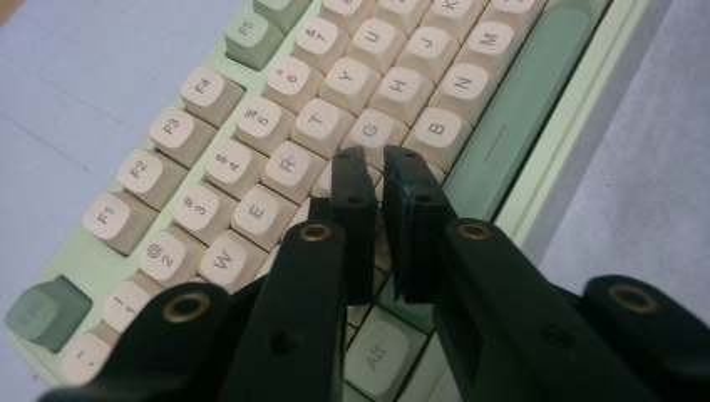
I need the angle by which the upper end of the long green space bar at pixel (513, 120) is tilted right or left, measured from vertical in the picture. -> 30° right.
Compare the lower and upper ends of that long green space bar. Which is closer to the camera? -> The lower end.
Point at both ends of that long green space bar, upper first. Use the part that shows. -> (581, 4) and (458, 214)
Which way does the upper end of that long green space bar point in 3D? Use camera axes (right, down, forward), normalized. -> [0.54, -0.82, 0.18]
